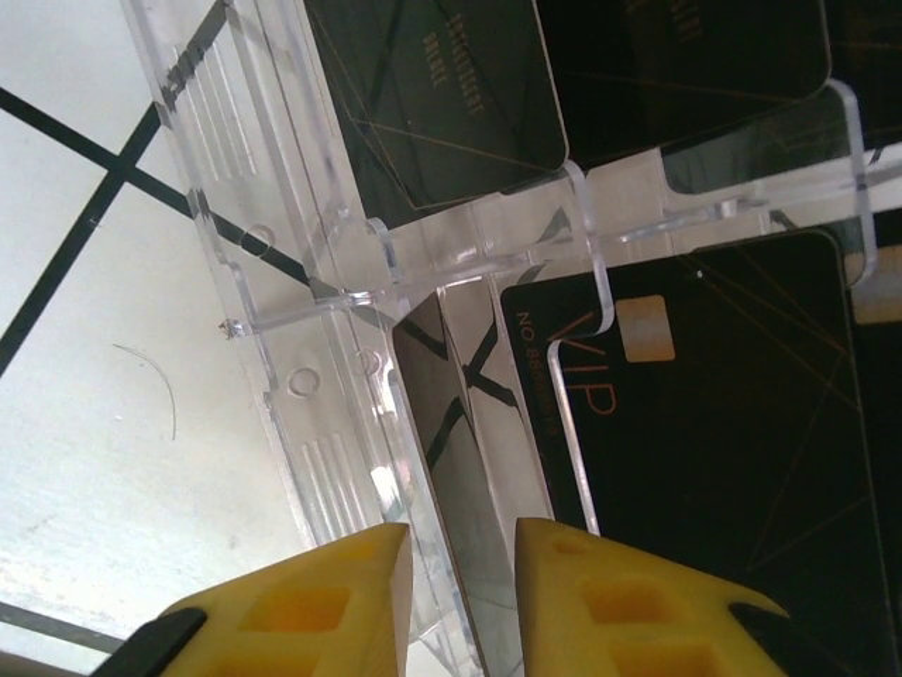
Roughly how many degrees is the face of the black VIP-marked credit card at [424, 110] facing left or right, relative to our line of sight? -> left by 42°
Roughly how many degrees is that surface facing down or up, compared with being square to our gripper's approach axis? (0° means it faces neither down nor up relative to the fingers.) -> down by 7°
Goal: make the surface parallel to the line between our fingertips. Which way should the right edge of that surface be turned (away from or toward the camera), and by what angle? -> turn it away from the camera by 39°
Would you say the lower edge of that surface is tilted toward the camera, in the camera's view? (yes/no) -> no
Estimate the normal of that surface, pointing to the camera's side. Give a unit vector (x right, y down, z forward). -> (-0.63, 0.43, -0.65)
